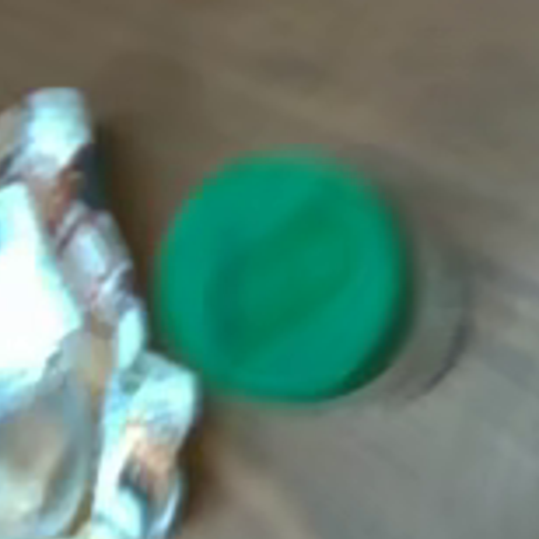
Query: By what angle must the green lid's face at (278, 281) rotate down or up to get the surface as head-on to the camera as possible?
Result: Turn it 8 degrees down.
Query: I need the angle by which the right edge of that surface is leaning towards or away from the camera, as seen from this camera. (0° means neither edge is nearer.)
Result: 21 degrees towards the camera.
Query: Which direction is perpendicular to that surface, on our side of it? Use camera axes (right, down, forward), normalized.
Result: (-0.36, -0.14, -0.92)
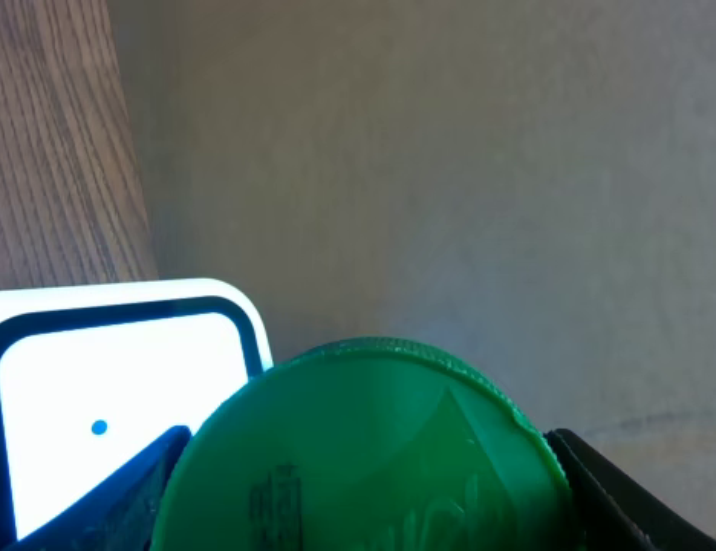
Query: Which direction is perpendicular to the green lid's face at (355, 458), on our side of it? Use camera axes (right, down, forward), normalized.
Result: (-0.06, -0.10, -0.99)
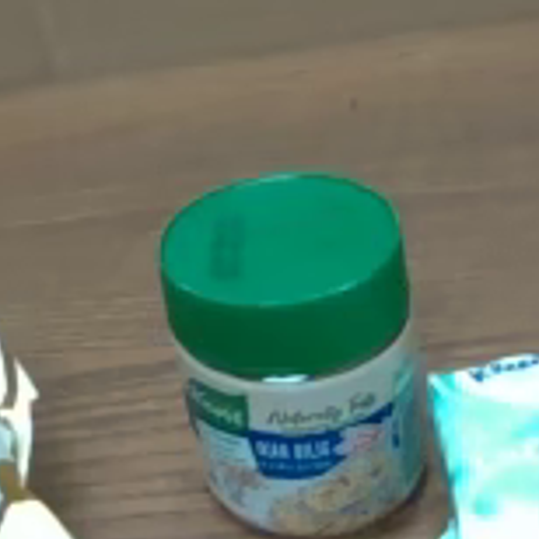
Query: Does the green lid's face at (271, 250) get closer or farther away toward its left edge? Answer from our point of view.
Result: Farther away.
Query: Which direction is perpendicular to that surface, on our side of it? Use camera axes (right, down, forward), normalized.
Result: (-0.13, -0.80, -0.58)
